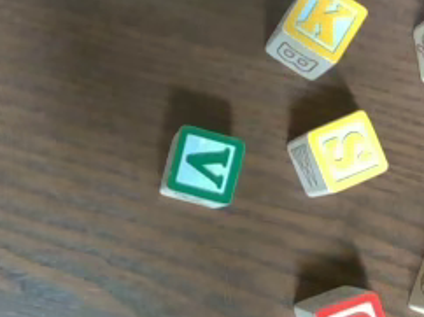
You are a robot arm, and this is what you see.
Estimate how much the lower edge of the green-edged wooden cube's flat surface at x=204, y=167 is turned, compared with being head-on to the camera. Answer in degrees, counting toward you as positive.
8
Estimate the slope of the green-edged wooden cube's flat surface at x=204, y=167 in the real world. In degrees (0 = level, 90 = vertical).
1°
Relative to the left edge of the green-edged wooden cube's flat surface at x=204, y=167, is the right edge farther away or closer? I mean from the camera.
farther away
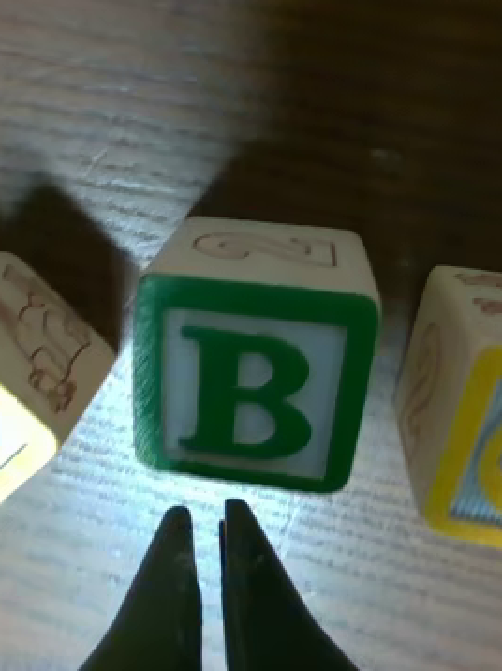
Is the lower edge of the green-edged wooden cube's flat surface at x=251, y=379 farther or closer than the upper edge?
farther
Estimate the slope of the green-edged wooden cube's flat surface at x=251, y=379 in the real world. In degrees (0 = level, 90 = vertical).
2°
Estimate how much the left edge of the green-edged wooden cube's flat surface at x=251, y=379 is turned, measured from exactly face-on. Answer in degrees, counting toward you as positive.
-4
